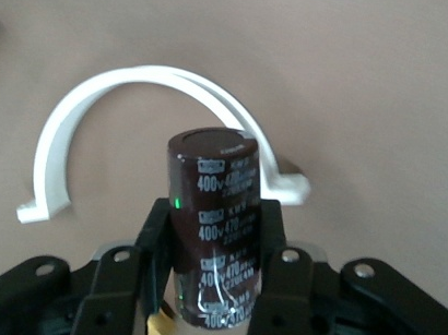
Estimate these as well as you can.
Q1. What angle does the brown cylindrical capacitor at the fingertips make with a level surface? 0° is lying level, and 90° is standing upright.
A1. 2 deg.

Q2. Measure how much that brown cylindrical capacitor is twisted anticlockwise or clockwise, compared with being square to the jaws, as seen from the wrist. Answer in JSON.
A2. {"direction": "anticlockwise", "degrees": 2}

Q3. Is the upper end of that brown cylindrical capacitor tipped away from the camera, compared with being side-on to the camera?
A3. Nope.

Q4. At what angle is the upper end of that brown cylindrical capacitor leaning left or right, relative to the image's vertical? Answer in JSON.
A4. {"direction": "left", "degrees": 4}

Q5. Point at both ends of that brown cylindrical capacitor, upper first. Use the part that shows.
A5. (208, 128) and (222, 328)

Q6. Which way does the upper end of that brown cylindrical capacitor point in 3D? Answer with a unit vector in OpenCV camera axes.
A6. (-0.07, -0.93, -0.35)

